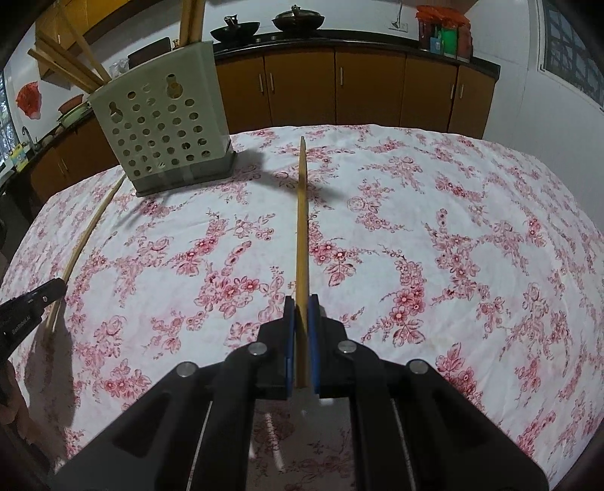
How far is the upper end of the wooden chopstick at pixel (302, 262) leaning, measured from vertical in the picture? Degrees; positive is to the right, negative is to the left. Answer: 0
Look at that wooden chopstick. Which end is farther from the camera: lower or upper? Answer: upper
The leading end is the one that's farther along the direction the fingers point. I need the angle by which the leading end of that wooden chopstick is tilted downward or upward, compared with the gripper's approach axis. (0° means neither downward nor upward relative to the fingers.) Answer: 35° up
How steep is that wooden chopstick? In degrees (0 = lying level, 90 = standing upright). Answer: 0°
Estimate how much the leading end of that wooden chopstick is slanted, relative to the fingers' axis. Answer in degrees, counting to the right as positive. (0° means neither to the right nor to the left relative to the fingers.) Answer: 1
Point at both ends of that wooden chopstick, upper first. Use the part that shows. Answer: (302, 136) and (301, 387)
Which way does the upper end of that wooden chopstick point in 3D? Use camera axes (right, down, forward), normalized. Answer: [0.00, -0.76, 0.65]
